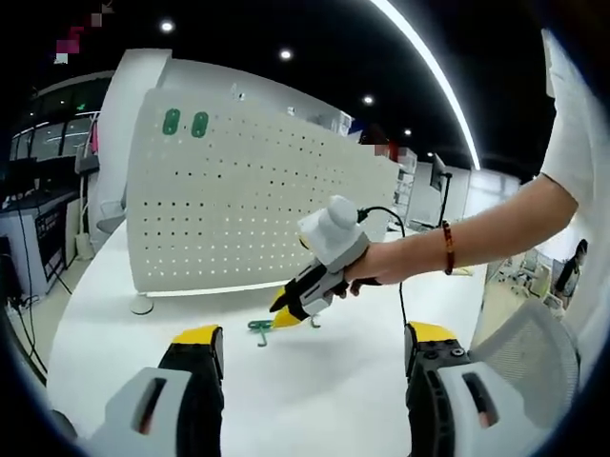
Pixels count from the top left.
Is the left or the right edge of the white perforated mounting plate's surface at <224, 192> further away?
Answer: the right edge
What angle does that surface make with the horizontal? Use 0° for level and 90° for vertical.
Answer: 90°
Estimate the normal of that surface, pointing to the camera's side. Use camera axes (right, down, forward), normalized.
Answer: (0.56, 0.28, -0.78)
